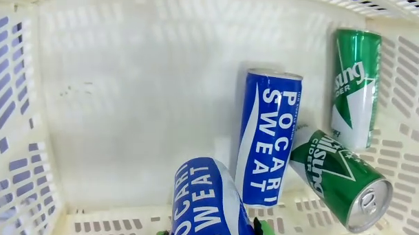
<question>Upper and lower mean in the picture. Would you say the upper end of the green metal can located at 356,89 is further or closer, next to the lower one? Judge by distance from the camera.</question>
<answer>Closer</answer>
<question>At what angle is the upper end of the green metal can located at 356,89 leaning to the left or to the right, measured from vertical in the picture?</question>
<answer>2 degrees right</answer>
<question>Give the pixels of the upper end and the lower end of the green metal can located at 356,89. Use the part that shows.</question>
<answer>355,29 and 351,149</answer>
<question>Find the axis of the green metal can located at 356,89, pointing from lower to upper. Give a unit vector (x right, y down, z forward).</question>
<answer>x=-0.09, y=-0.96, z=-0.25</answer>
